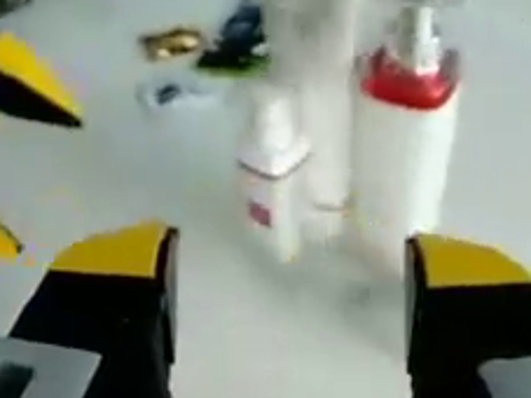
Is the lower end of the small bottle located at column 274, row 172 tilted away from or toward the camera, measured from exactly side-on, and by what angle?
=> 38 deg away.
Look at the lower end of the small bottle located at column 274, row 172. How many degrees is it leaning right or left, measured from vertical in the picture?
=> 2 deg right.
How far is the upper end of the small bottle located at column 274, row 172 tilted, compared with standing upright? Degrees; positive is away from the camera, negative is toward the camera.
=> 8
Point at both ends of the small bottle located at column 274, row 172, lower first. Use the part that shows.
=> column 278, row 261 and column 271, row 82
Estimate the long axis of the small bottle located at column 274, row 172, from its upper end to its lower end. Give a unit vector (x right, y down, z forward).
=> x=0.04, y=0.77, z=0.63
